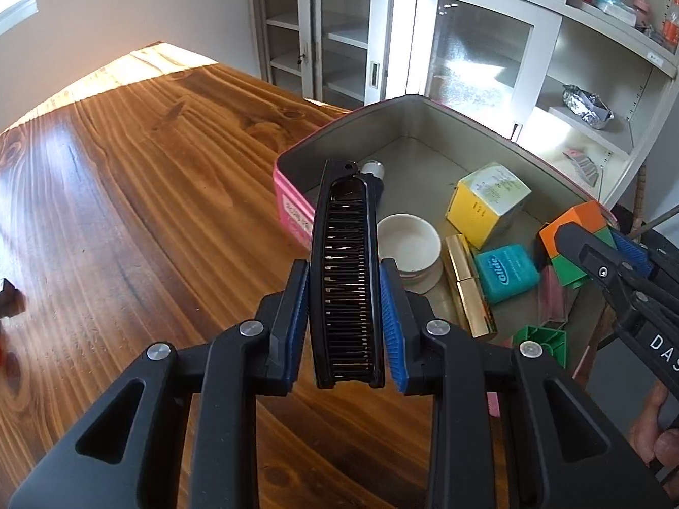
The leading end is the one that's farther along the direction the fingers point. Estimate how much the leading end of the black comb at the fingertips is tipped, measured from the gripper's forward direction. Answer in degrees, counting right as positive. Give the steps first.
Ends: upper (348, 159); lower (344, 389)
Axis, lower to upper (right, down, forward): (0.03, -0.89, 0.46)
Fingers: (-0.01, -0.46, 0.89)
Result: 2
